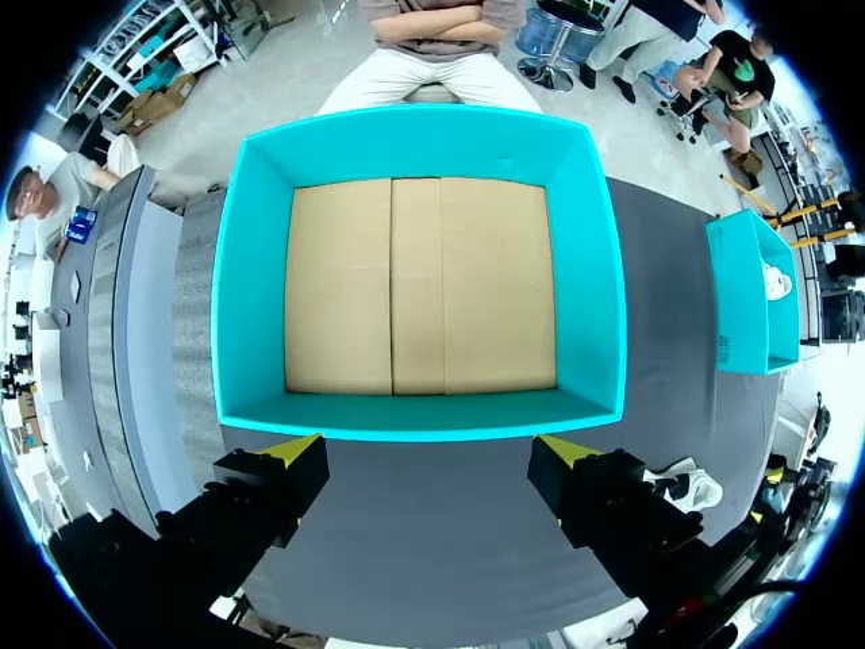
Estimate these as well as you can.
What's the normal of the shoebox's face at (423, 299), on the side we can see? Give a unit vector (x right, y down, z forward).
[0.02, -0.03, -1.00]

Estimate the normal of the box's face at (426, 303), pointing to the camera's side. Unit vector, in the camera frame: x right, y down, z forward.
[0.02, -0.03, -1.00]

